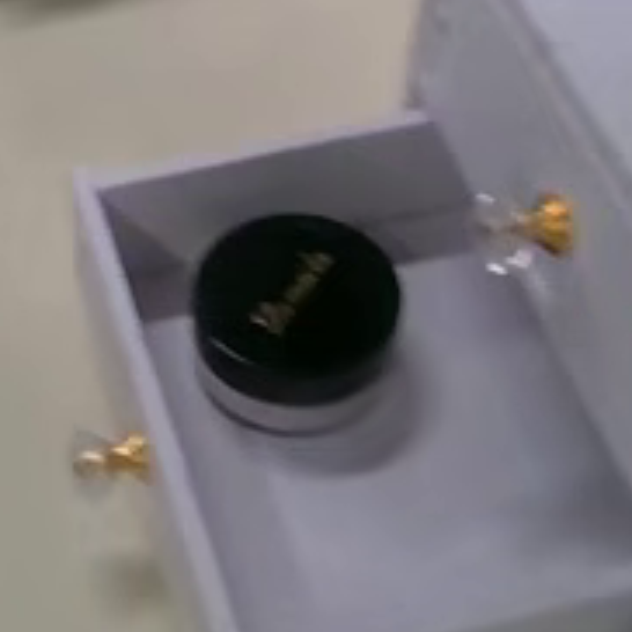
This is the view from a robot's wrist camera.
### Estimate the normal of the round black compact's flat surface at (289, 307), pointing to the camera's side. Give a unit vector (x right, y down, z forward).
x=0.03, y=-0.53, z=-0.85

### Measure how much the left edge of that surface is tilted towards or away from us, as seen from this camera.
towards us by 1°

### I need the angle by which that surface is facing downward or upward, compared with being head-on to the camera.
upward by 32°

